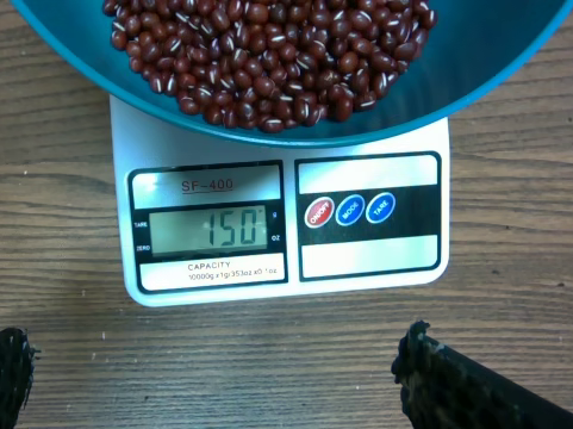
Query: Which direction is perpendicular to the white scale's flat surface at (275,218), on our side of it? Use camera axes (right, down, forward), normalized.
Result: (0.22, 0.10, -0.97)
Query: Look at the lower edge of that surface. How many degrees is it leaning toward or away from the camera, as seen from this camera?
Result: 6° away from the camera
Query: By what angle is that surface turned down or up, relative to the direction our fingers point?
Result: 20° up
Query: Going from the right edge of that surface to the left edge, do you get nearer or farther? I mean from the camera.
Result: nearer
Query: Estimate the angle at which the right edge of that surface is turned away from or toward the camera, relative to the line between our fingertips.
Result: 3° away from the camera
